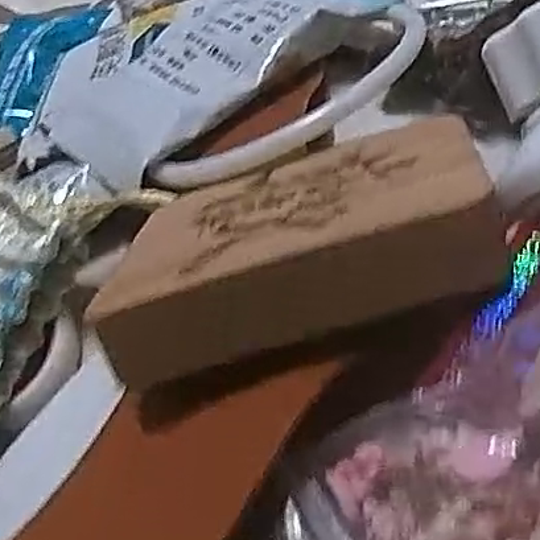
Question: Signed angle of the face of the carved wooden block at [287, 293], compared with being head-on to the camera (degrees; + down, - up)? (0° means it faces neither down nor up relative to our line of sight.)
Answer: 20

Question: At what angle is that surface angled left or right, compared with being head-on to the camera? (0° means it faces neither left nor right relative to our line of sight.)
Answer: left by 6 degrees

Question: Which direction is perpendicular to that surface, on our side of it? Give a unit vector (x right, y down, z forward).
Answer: (-0.12, 0.31, -0.94)

